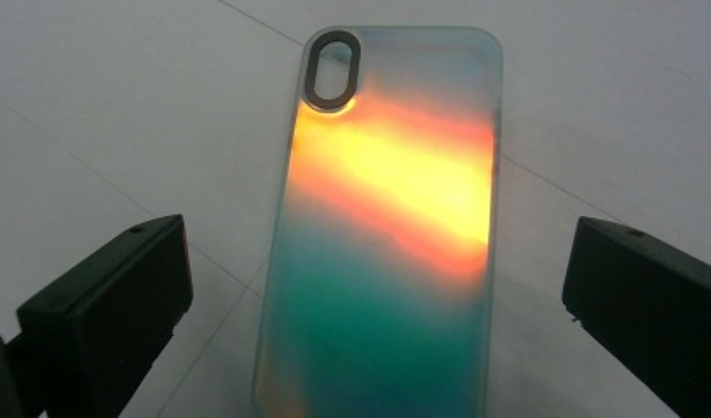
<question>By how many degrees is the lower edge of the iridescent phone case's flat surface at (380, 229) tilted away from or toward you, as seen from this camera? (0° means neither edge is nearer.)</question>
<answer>8 degrees toward</answer>
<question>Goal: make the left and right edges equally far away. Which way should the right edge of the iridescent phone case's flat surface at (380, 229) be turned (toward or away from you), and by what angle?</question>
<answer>Turn it 1 degree away from me</answer>
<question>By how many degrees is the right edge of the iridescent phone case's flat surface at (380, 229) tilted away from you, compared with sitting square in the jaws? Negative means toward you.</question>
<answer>-8</answer>
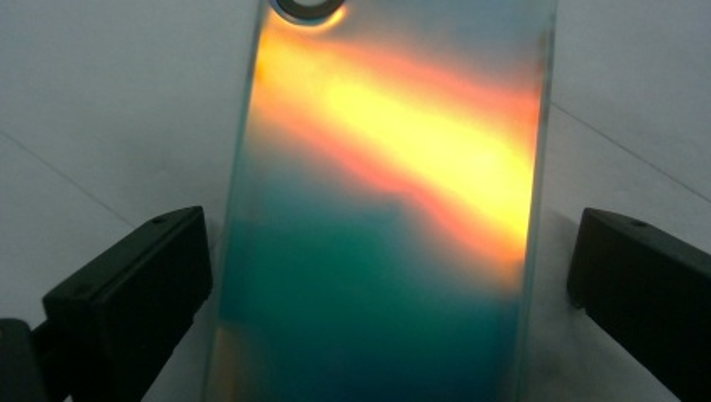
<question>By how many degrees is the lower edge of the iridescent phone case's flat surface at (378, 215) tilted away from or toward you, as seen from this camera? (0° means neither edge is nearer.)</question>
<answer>2 degrees toward</answer>
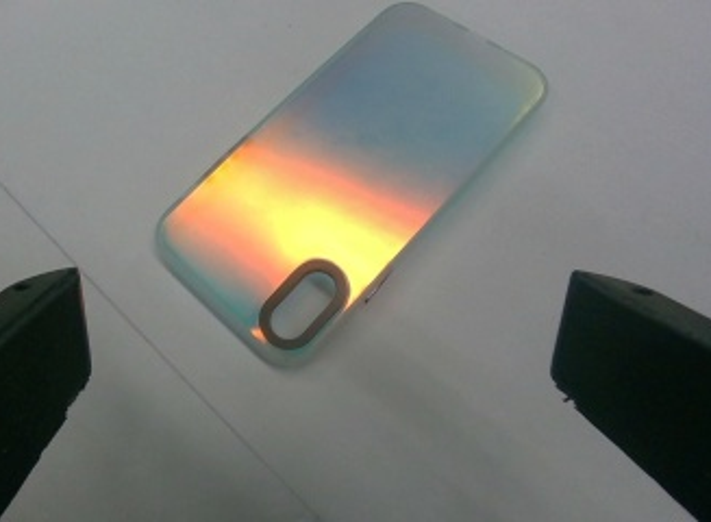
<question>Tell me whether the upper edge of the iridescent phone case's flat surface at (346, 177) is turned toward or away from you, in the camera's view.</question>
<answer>Away</answer>
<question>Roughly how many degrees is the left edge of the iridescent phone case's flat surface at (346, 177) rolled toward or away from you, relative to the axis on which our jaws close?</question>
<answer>5 degrees away</answer>
